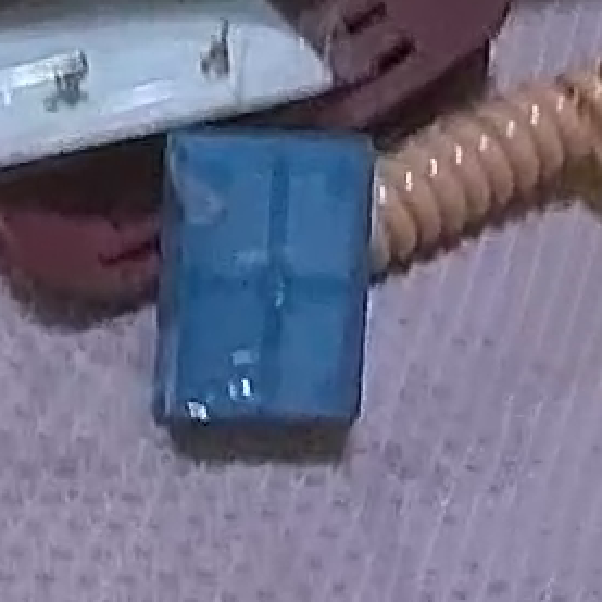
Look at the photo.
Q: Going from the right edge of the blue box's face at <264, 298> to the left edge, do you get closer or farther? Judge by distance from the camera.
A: closer
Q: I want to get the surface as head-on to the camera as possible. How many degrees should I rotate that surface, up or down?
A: turn it up by 5 degrees
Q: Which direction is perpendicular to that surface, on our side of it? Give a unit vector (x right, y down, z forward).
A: x=0.18, y=0.08, z=-0.98
